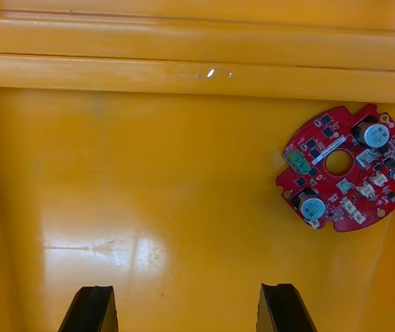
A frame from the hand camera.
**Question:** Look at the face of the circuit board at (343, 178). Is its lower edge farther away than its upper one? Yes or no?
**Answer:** Yes.

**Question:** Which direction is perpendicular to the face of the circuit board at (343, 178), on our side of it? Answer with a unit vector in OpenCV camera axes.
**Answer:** [-0.05, 0.24, -0.97]

